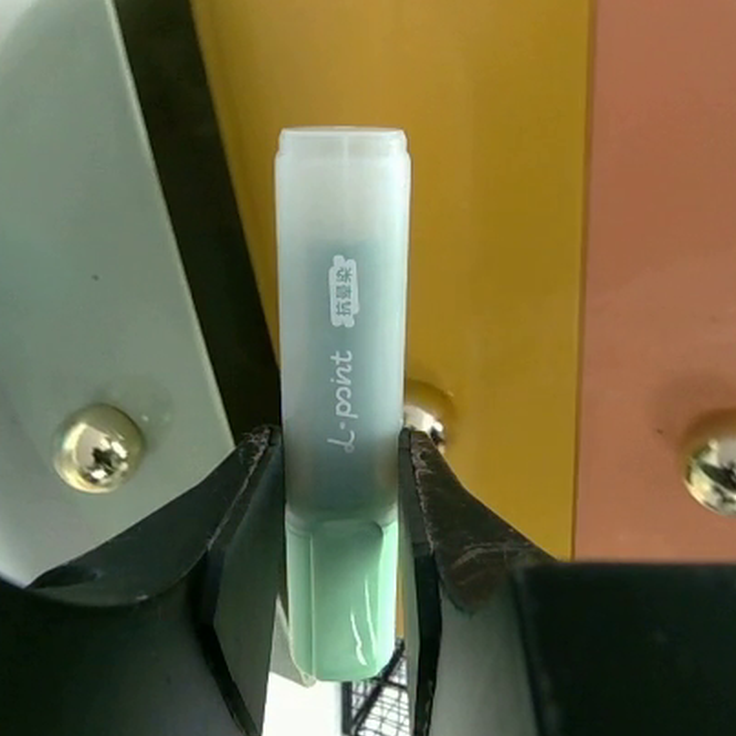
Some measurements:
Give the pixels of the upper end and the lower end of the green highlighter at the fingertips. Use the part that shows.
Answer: (342, 128) and (343, 680)
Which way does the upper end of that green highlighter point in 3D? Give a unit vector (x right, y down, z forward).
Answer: x=0.01, y=-0.91, z=-0.41
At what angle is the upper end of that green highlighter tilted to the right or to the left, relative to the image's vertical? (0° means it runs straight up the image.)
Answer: 0 degrees
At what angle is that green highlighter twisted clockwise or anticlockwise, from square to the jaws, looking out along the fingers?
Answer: clockwise by 1 degree
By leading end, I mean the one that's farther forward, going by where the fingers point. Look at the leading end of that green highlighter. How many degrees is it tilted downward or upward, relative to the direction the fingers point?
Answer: upward by 63 degrees
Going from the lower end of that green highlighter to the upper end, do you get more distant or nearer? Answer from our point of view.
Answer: nearer
